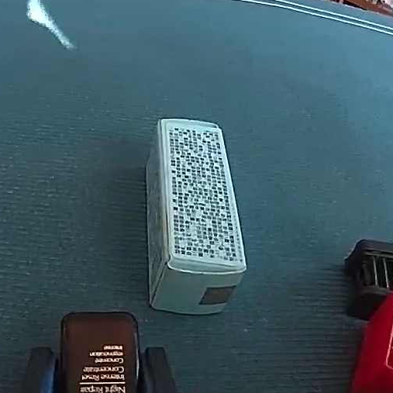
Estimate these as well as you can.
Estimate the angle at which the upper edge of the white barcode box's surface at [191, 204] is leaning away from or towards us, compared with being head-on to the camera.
44° away
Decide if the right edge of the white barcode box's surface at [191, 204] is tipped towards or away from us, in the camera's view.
Away
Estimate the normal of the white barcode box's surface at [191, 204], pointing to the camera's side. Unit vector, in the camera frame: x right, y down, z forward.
(0.27, -0.69, -0.68)
